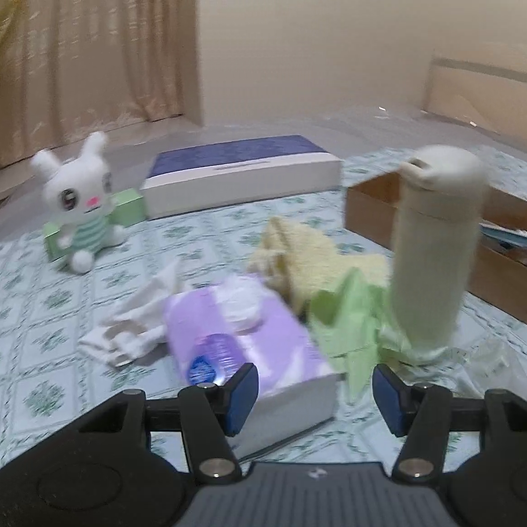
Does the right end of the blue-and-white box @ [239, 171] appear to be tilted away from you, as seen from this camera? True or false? True.
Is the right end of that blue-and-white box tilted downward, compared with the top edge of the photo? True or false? False.
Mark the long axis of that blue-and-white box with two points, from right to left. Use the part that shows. [340, 158] and [140, 193]
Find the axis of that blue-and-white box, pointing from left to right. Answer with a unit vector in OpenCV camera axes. (0.96, -0.22, 0.16)
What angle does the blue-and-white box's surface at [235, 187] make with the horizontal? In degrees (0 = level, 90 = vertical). 80 deg.
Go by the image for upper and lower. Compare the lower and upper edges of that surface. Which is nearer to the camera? Upper.
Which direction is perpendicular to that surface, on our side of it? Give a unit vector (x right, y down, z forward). (0.17, 0.38, -0.91)
